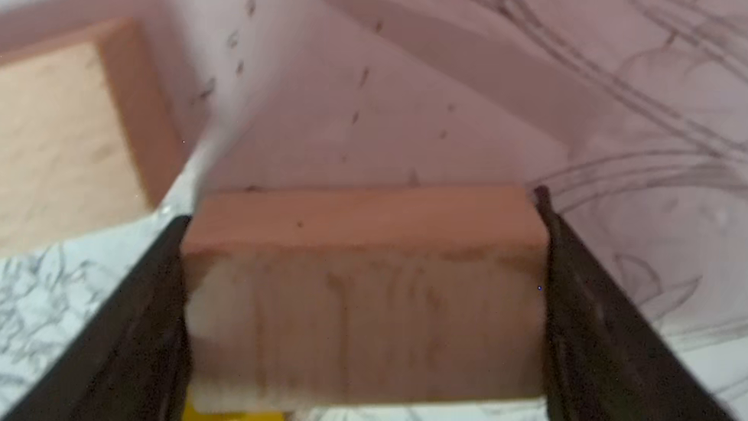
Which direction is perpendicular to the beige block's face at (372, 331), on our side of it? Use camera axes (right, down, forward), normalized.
[0.03, 0.52, -0.85]
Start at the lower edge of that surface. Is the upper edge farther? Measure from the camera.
no
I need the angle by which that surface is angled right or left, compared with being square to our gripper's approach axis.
right by 1 degree
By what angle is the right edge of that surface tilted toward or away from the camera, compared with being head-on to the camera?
away from the camera by 2 degrees
